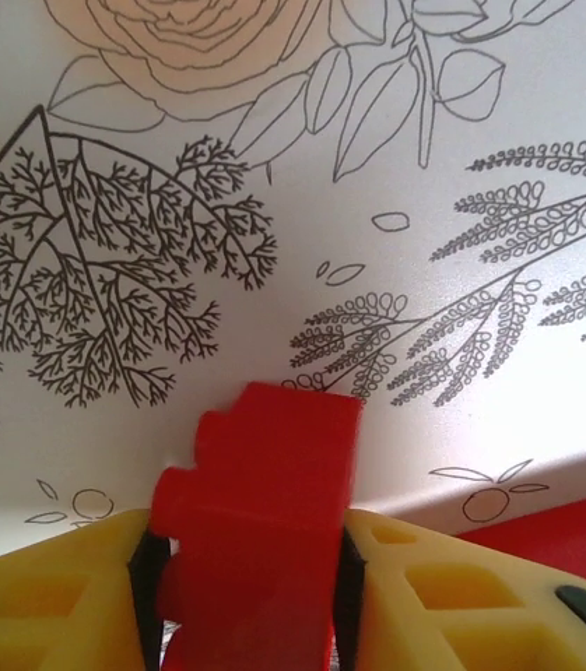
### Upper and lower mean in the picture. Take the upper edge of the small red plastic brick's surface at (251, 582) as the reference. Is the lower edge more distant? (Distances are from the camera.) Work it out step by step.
Normal (right, down, forward): x=-0.07, y=0.33, z=-0.94
Result: Yes

